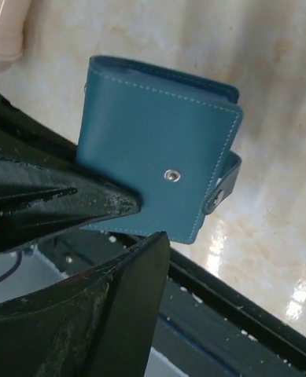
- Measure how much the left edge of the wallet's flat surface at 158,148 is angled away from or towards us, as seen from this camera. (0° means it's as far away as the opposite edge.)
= Away by 7 degrees.
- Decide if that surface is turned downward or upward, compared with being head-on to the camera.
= Down.
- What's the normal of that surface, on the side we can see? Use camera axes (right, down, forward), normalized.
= x=-0.10, y=0.60, z=-0.79
